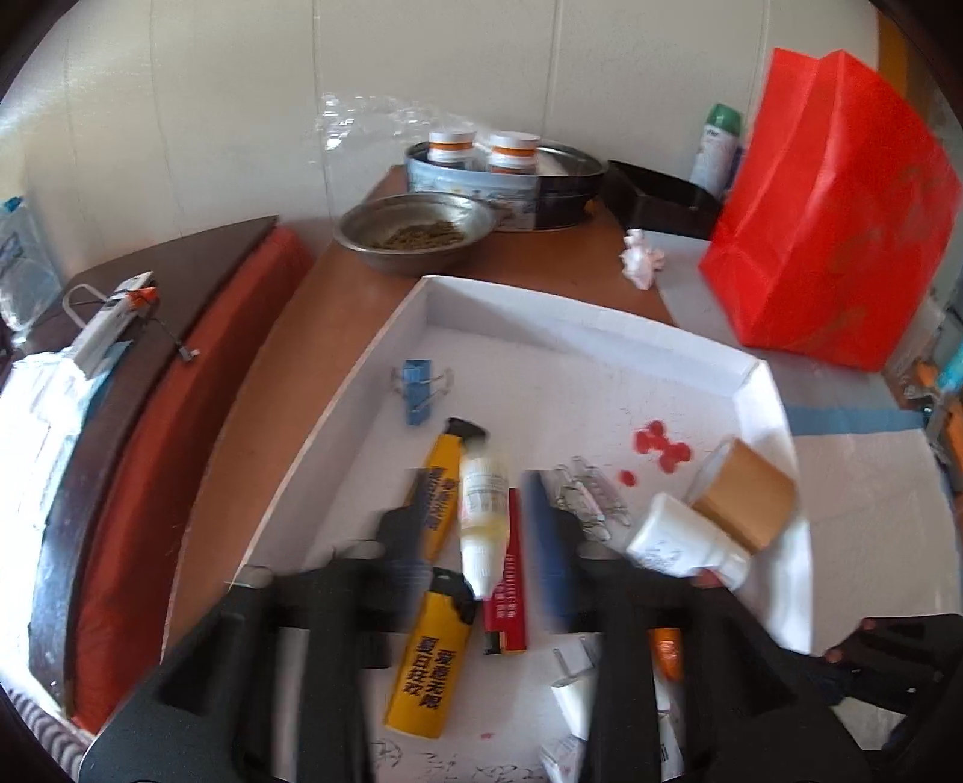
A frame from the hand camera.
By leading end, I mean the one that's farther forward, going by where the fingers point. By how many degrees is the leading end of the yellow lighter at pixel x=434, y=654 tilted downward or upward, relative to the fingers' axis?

Up by 35 degrees

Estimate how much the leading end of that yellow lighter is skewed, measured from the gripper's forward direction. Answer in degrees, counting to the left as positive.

-16

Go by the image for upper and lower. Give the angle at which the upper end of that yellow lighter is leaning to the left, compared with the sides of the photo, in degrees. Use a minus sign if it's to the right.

-16

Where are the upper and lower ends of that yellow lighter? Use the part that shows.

x=457, y=572 and x=410, y=734

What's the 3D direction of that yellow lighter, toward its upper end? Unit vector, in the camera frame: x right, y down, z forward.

[0.22, -0.74, 0.63]

